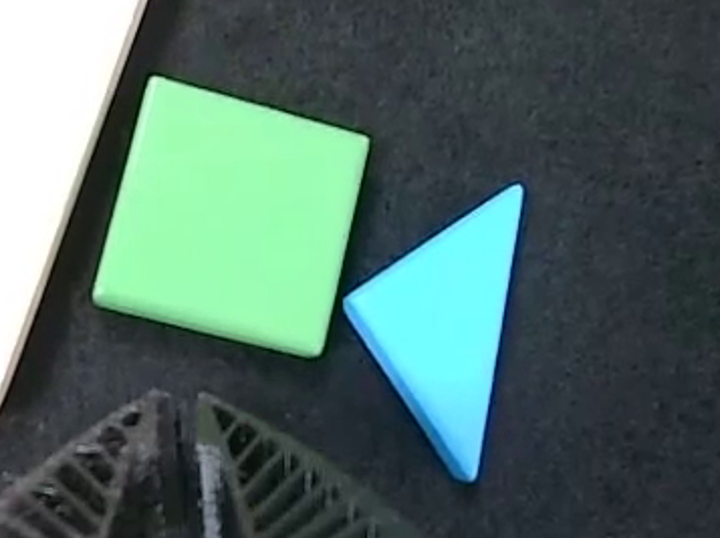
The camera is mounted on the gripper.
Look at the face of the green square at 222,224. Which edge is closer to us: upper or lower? Lower.
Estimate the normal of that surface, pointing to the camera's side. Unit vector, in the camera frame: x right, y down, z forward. [0.24, -0.12, -0.96]
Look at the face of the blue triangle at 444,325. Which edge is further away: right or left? Right.
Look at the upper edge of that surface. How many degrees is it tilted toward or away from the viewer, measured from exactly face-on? 4° away.
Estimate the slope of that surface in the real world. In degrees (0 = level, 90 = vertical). 1°.
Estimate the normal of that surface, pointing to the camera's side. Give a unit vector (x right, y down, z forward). [0.23, -0.12, -0.97]
